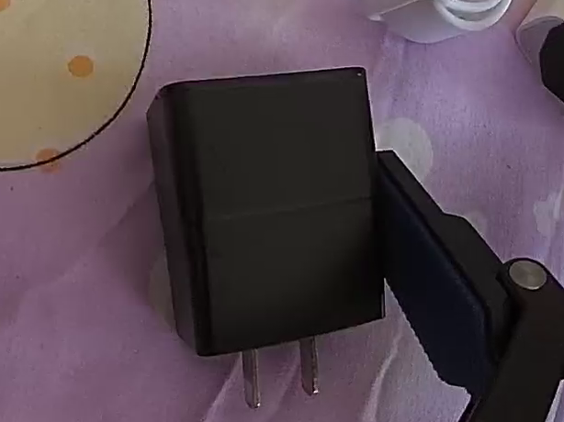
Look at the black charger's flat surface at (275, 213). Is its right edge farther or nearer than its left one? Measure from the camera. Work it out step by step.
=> Normal (right, down, forward): (0.39, 0.09, -0.92)
Result: Farther
